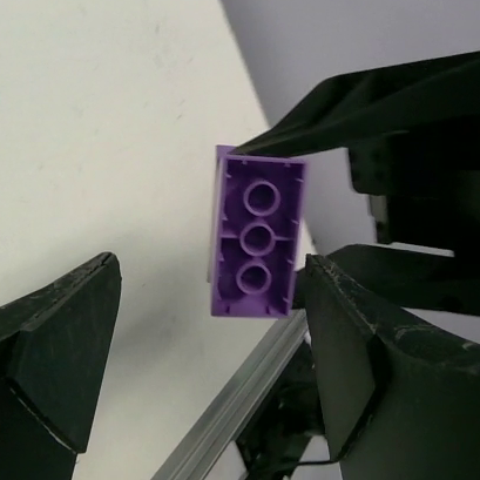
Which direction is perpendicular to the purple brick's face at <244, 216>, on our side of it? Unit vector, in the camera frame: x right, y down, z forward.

(0.08, 0.25, -0.96)

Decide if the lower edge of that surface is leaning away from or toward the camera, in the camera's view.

Away.

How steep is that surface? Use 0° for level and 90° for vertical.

54°.

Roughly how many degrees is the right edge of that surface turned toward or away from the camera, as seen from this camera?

Away by 5°.

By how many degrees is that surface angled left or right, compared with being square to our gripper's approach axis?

Right by 5°.

